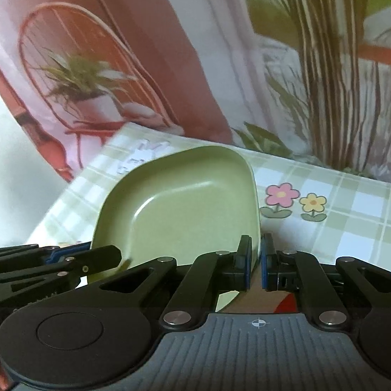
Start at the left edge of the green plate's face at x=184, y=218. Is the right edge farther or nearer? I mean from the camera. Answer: nearer
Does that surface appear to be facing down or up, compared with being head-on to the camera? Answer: up
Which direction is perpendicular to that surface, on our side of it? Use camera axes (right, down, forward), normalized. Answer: [-0.45, -0.48, -0.75]
